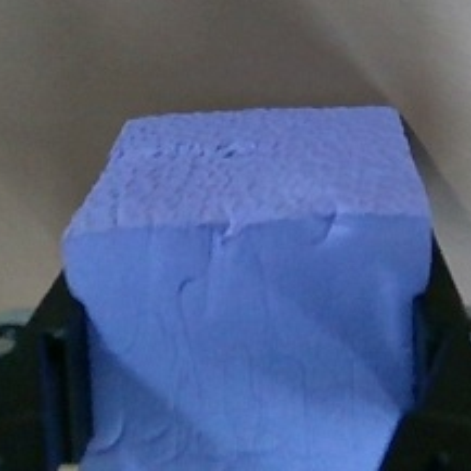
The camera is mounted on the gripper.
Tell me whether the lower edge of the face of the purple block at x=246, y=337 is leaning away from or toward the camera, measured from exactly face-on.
away from the camera
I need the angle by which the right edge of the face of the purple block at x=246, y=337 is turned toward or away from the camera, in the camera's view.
2° toward the camera
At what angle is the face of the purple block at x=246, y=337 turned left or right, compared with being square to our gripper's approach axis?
2° right
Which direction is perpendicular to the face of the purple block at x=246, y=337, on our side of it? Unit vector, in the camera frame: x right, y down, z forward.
[-0.05, 0.37, -0.93]
